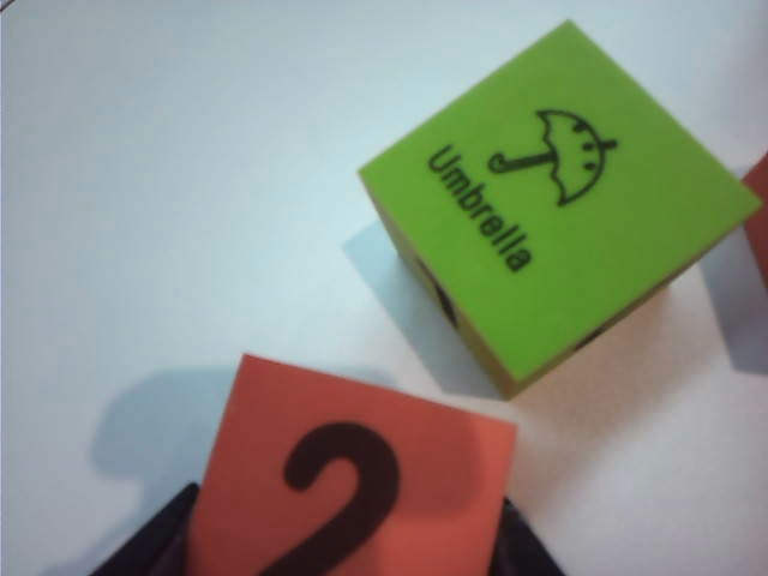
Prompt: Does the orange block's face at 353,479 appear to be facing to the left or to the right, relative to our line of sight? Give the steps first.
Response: Normal (right, down, forward): [-0.13, -0.25, -0.96]
Result: left

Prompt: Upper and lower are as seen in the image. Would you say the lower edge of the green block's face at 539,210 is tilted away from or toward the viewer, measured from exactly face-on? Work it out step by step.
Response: Normal (right, down, forward): [-0.18, -0.25, -0.95]
Result: toward

